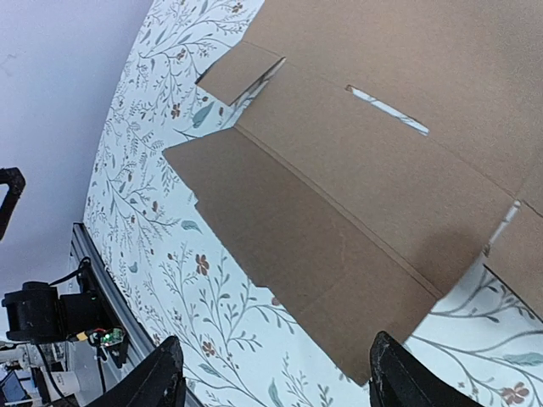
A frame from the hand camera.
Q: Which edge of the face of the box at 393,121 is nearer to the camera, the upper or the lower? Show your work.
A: Normal (right, down, forward): (-0.60, -0.09, -0.80)
Result: the lower edge
